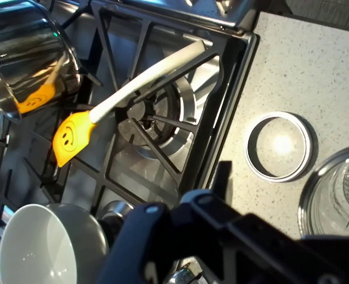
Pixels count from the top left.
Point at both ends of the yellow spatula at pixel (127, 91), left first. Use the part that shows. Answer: (42, 152) and (201, 39)
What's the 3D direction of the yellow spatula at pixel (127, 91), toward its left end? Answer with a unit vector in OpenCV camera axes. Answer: [-0.73, 0.45, 0.52]
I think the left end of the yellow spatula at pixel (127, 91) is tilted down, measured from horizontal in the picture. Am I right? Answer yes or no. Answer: Yes.
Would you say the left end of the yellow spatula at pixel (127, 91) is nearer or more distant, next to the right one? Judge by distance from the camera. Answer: More distant.
